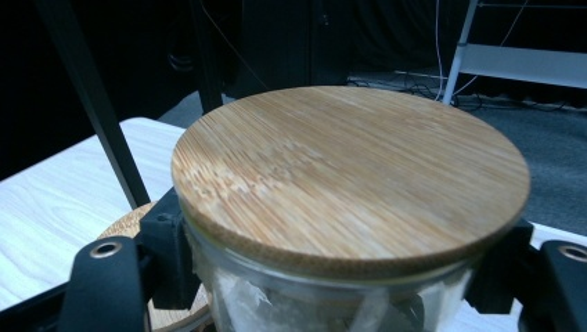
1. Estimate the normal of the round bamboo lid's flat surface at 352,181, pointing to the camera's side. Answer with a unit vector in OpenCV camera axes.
(0.00, -0.81, -0.58)
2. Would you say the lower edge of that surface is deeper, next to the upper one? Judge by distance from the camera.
No.
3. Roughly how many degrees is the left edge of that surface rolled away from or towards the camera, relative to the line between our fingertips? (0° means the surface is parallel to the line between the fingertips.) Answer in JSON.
{"direction": "away", "degrees": 1}
